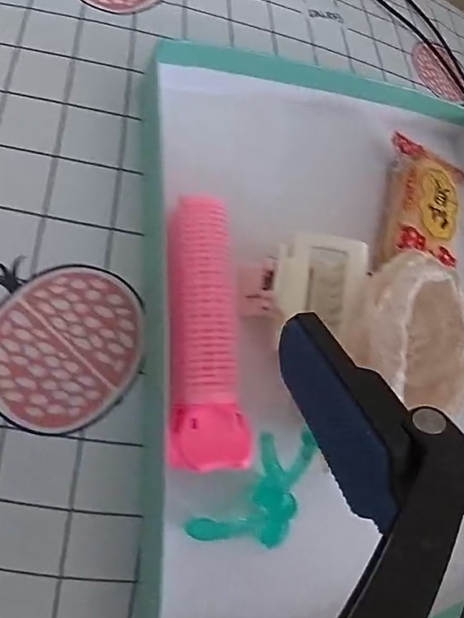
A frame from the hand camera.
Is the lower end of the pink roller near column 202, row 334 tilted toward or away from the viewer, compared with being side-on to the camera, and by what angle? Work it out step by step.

Ends: lower column 202, row 473; upper column 195, row 194
Axis, upper to lower (right, down, forward): (0.06, 0.97, -0.24)
Result: 12 degrees toward

